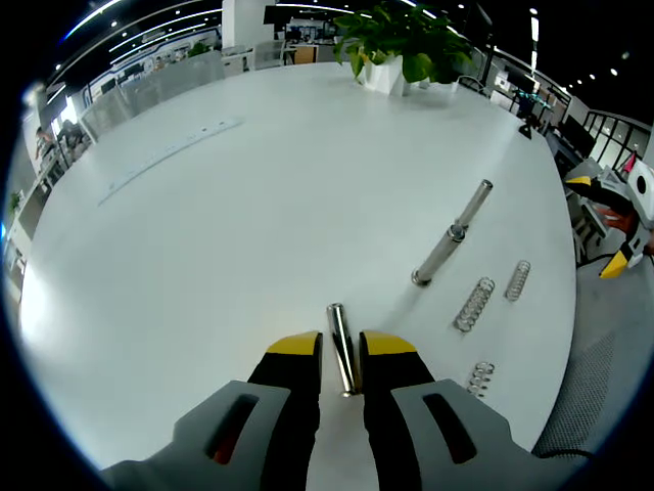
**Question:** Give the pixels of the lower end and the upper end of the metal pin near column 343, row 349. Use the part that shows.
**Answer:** column 354, row 395 and column 333, row 303

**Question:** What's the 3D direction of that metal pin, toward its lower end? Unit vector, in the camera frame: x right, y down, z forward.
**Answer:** [0.18, 0.81, -0.56]

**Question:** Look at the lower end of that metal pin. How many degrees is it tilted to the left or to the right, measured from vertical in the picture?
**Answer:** Right by 13°.

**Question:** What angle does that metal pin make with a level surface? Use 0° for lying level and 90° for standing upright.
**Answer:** 0°.

